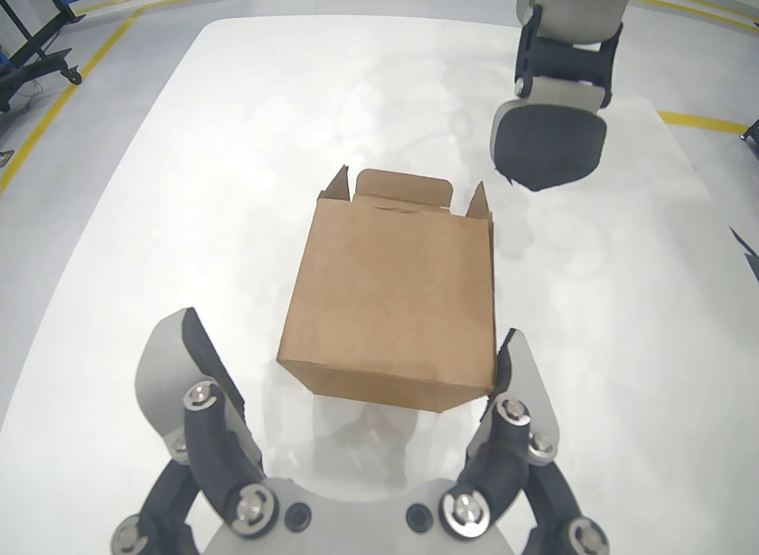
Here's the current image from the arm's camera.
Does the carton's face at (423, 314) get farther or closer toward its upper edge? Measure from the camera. Farther
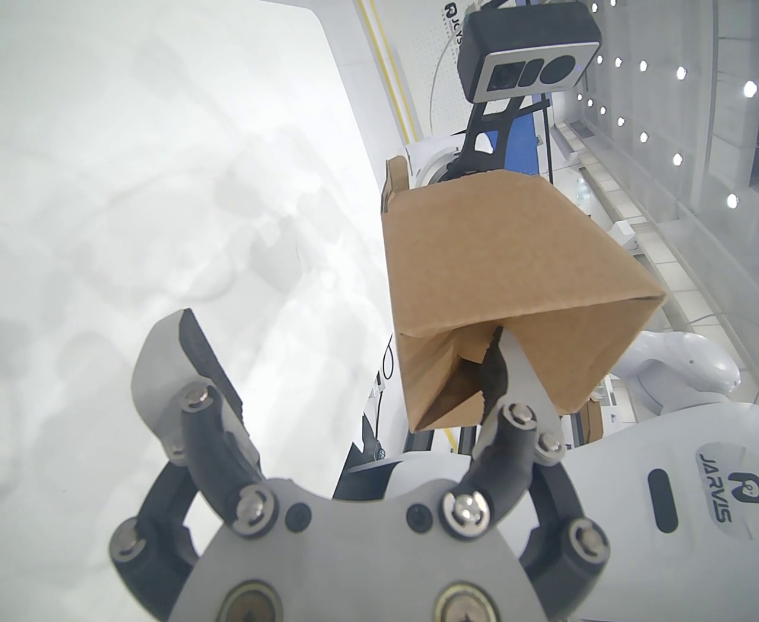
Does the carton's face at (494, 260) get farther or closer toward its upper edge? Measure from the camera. Farther
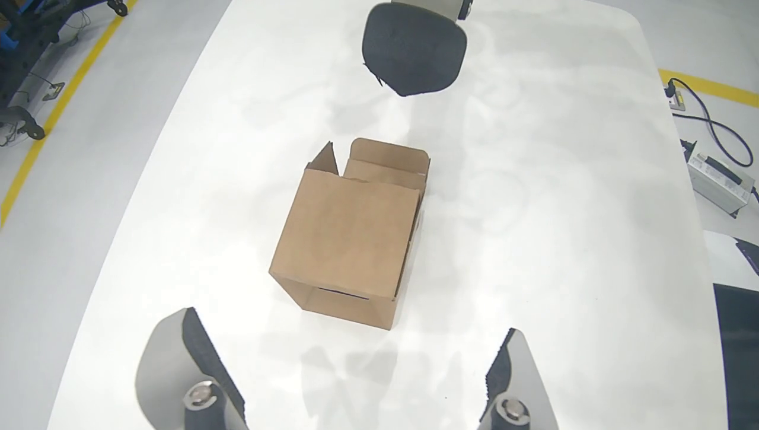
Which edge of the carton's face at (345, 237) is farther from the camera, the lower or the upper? The upper edge
